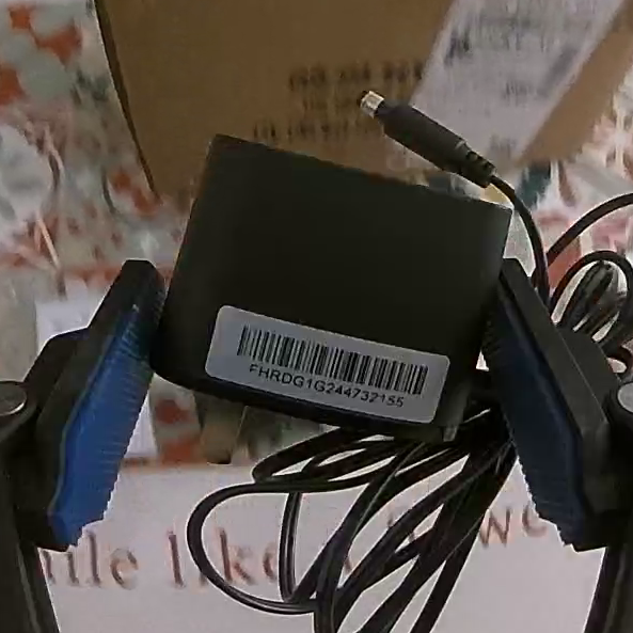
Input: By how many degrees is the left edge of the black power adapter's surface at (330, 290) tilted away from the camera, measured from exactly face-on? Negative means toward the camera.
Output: -5
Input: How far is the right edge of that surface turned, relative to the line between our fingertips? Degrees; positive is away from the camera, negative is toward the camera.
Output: 3
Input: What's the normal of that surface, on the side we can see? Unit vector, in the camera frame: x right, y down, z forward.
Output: [0.06, 0.05, -1.00]
